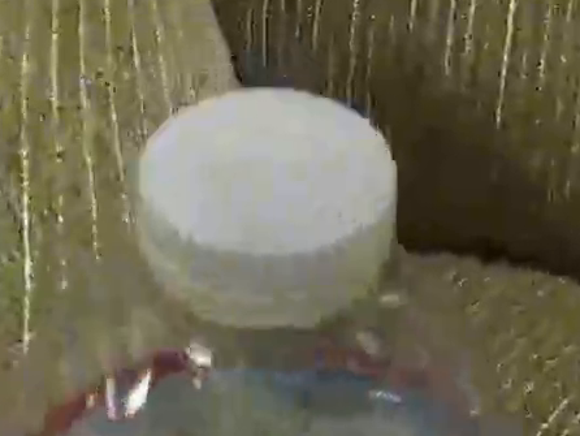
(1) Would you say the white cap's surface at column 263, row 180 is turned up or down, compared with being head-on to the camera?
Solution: up
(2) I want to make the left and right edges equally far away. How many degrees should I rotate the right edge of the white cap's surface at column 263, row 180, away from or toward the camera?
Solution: turn it 3 degrees away from the camera
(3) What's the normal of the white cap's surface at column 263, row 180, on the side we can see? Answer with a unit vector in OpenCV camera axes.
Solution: (-0.03, -0.59, -0.81)
